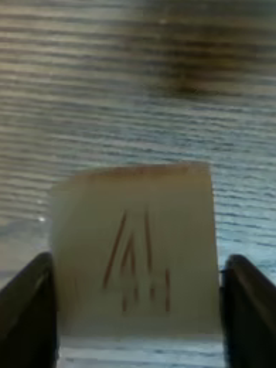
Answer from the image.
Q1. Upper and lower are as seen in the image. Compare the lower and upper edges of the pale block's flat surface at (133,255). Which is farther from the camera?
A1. lower

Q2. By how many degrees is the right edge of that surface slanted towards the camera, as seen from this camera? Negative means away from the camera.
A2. 5

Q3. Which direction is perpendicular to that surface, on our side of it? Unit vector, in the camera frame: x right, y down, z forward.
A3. x=-0.07, y=0.09, z=-0.99

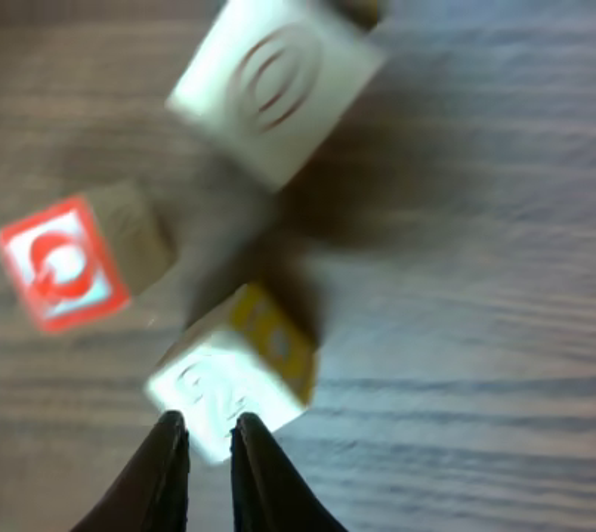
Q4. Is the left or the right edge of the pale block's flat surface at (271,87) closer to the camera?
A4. right

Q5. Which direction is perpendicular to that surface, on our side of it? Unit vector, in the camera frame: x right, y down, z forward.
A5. x=-0.15, y=0.32, z=-0.94

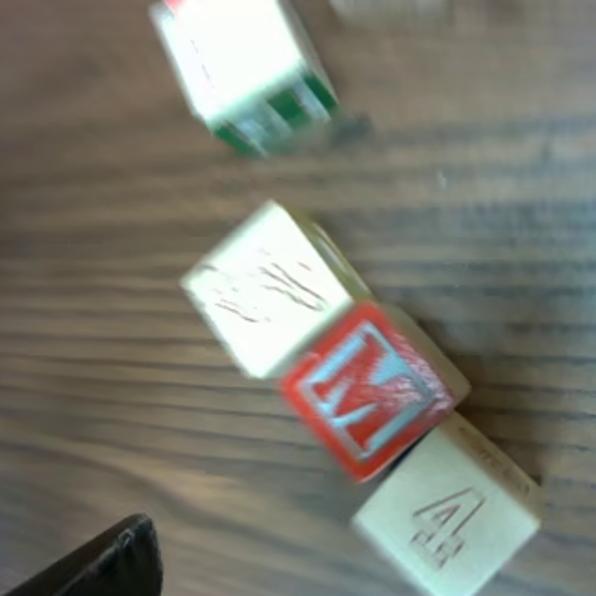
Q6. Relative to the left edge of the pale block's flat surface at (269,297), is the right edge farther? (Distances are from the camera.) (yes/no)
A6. no

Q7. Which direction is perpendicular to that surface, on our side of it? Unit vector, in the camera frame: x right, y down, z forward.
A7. x=-0.37, y=-0.07, z=-0.93

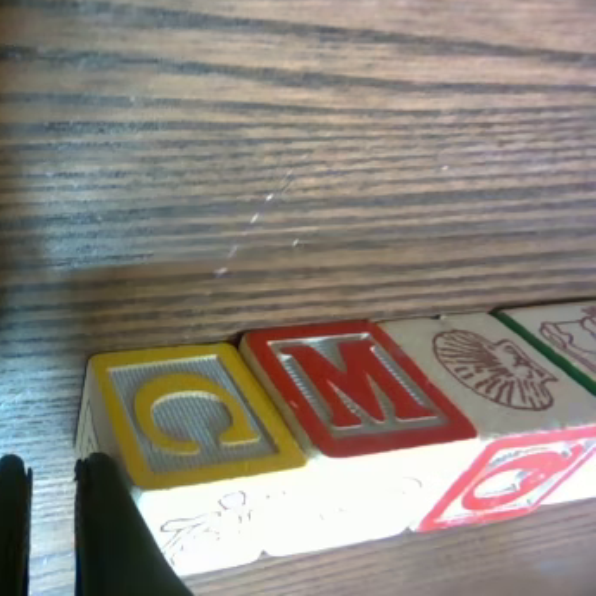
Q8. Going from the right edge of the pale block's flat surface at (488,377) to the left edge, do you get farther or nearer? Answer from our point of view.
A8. nearer

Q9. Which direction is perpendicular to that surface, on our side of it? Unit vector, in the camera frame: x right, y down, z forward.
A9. x=0.31, y=-0.78, z=-0.55

